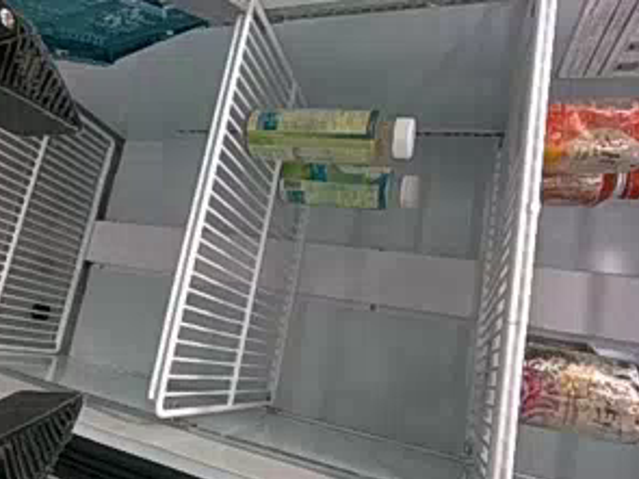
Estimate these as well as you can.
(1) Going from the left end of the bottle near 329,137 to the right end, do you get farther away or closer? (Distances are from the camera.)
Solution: closer
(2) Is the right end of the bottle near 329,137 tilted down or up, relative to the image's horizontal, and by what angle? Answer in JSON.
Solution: {"direction": "down", "degrees": 2}
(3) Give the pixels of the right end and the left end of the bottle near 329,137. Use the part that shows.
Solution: 414,141 and 247,134
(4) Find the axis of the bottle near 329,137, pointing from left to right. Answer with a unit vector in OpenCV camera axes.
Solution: (0.97, 0.12, -0.22)
